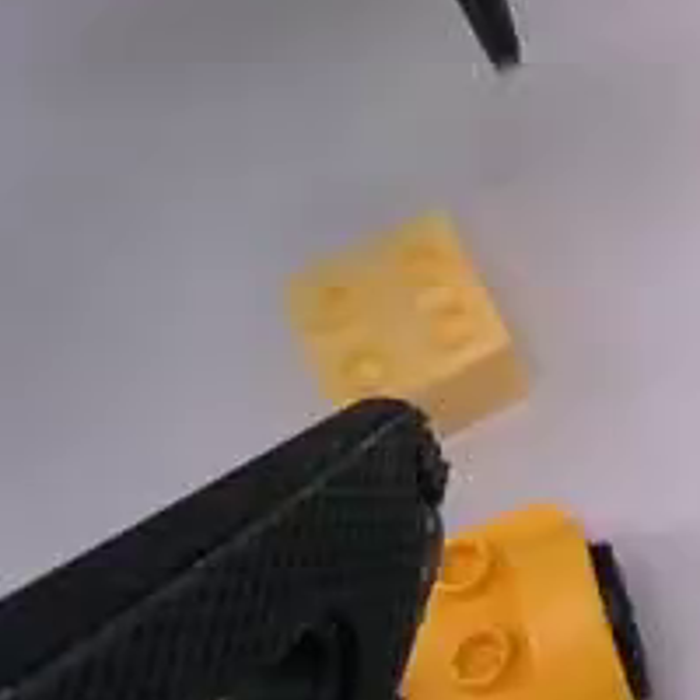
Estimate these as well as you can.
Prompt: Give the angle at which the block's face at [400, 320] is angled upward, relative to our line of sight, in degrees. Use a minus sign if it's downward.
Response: 32

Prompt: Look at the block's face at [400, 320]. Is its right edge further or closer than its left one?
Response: Closer

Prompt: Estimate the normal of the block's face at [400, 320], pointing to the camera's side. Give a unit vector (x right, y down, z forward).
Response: (-0.34, -0.50, -0.80)

